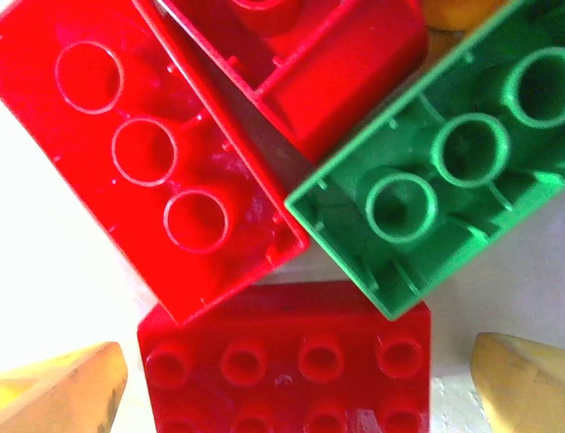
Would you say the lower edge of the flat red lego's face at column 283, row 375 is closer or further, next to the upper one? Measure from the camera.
further
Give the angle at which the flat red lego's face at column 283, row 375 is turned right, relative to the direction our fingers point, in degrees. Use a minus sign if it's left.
-1
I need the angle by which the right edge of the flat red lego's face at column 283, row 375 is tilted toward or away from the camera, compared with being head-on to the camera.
toward the camera by 3°
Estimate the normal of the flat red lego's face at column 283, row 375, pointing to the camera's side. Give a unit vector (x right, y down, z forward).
x=-0.04, y=0.17, z=-0.98
